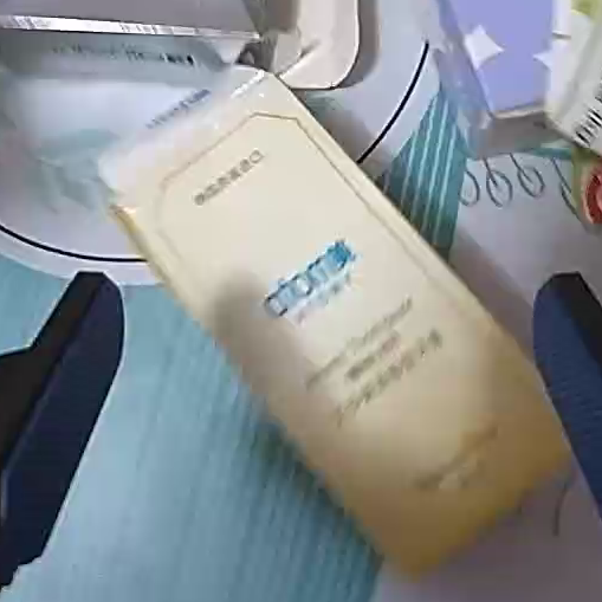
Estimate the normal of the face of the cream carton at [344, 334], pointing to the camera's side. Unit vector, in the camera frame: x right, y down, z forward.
[-0.15, -0.14, -0.98]
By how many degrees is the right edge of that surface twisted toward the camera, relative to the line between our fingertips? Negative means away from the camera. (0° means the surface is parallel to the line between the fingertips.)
7
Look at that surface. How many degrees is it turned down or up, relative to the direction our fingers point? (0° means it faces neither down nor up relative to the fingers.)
40° up
